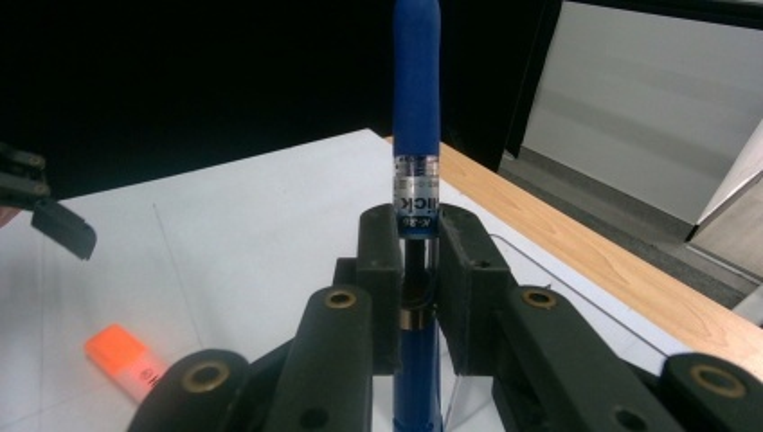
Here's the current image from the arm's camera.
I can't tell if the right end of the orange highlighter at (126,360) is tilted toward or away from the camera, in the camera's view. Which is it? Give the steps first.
Ends: right (154,388); left (98,332)
Axis, left to right (right, down, forward): x=0.82, y=0.37, z=-0.43
Result: toward the camera
